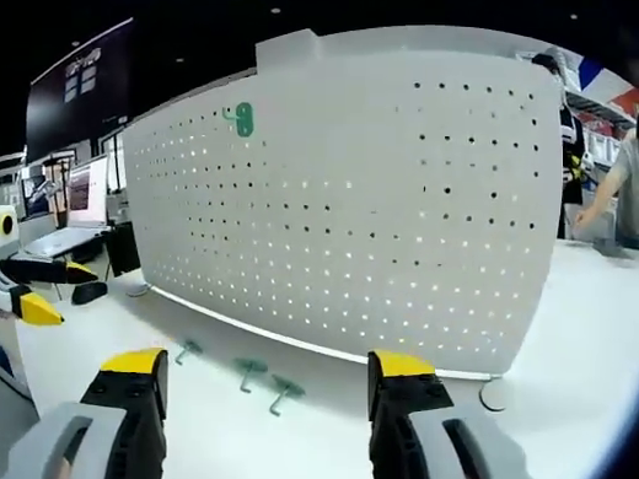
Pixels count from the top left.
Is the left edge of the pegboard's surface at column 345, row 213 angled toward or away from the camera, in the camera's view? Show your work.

Normal (right, down, forward): x=-0.37, y=0.28, z=-0.89
Result: away from the camera

